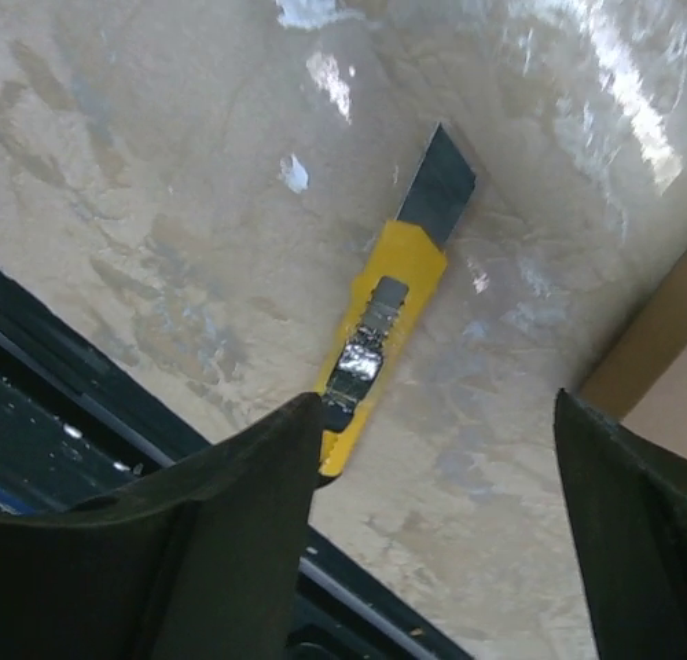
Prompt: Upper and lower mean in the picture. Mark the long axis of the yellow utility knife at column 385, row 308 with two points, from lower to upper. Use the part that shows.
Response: column 313, row 481 and column 459, row 135

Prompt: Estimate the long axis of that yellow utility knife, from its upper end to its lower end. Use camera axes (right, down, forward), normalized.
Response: [-0.31, 0.81, 0.49]

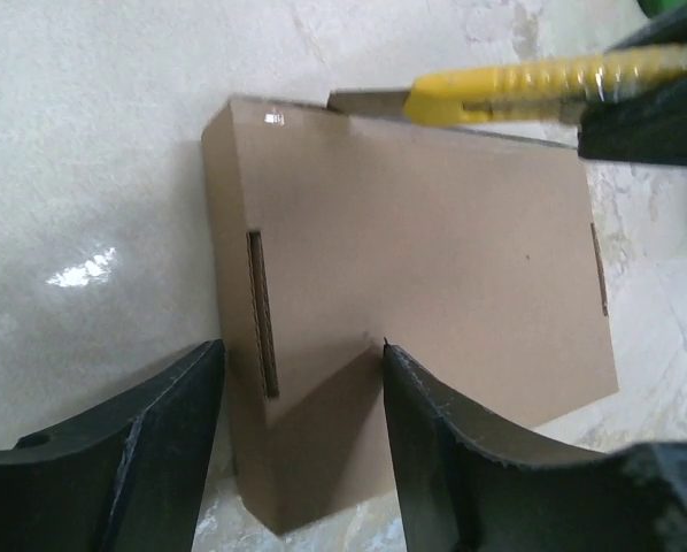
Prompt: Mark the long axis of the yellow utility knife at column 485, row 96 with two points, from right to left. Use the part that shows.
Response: column 686, row 75 and column 328, row 112

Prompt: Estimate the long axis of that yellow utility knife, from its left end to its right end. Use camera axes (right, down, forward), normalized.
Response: [0.88, 0.09, -0.47]

